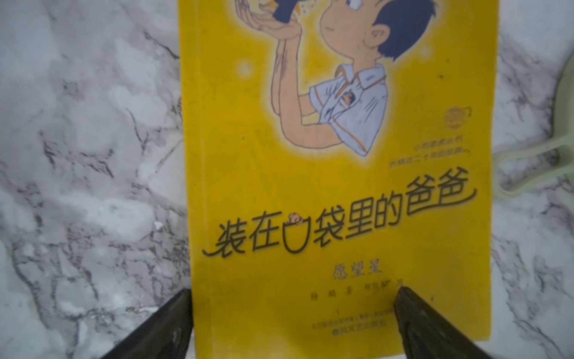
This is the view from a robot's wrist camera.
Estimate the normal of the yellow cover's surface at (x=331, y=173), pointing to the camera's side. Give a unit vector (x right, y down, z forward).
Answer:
(0.08, 0.00, -1.00)
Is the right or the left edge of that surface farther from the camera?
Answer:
right
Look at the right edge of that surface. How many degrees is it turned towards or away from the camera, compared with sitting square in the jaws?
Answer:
5 degrees away
